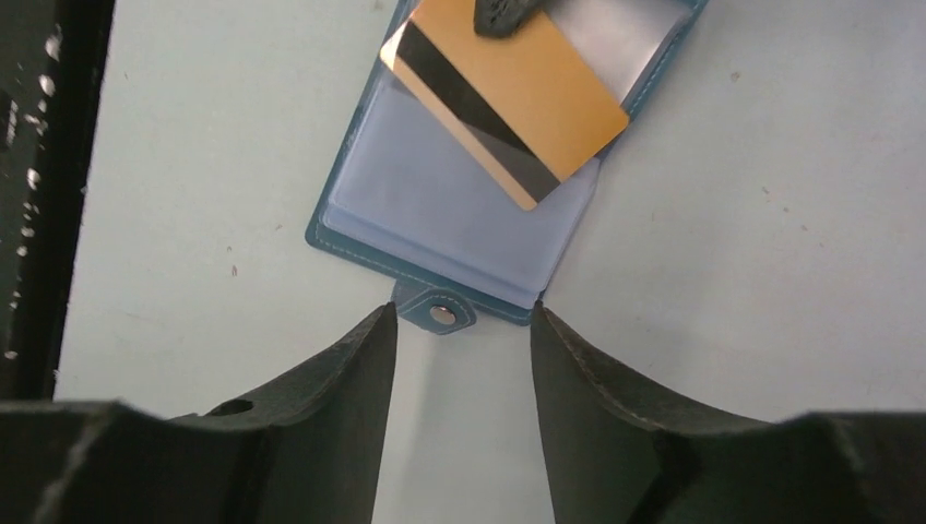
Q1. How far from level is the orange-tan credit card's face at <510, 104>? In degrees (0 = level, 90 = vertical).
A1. 18°

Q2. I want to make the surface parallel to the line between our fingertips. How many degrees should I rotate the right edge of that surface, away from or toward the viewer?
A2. Turn it away from the viewer by 1°

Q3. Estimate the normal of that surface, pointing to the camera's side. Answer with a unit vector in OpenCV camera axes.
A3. x=-0.01, y=0.40, z=-0.92

